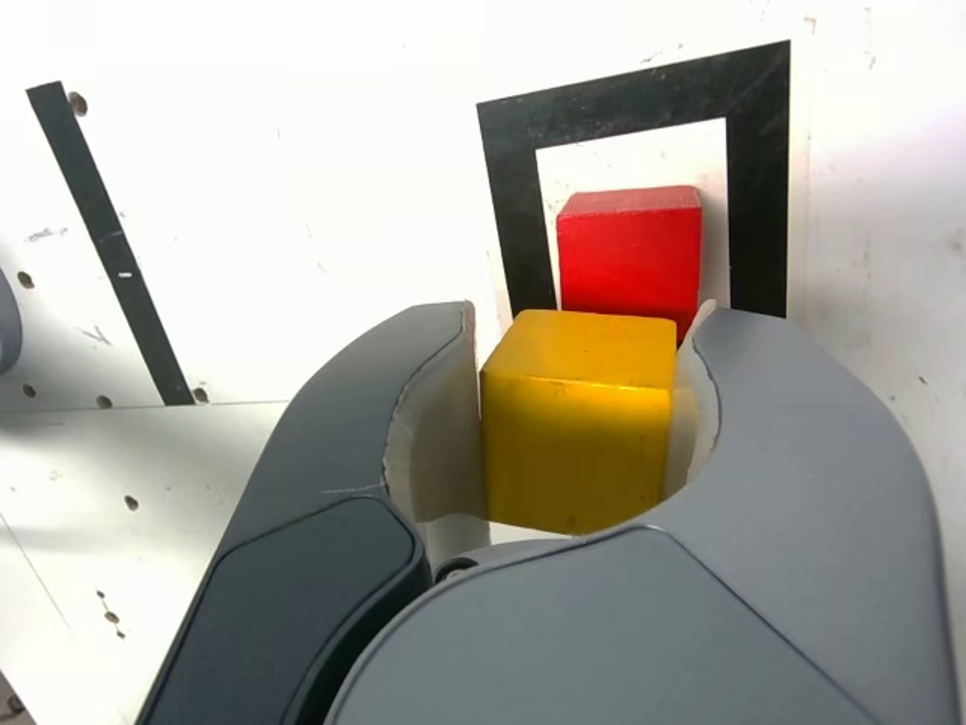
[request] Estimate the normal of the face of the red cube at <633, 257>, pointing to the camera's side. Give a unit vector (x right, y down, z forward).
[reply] x=-0.28, y=0.34, z=-0.90
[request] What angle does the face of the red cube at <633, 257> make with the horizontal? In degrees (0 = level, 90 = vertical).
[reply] 5°
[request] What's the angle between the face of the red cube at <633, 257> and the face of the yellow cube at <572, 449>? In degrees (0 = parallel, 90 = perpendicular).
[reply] 1°
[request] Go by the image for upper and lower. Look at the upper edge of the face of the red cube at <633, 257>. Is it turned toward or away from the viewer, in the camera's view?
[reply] toward the viewer
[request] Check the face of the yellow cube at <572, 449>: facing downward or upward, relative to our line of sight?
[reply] downward
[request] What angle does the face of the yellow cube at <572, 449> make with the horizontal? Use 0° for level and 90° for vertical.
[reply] 6°
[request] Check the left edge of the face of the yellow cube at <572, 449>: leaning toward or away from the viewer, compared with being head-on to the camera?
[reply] away from the viewer
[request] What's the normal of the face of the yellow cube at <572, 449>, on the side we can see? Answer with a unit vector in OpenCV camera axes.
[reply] x=-0.29, y=0.32, z=-0.90
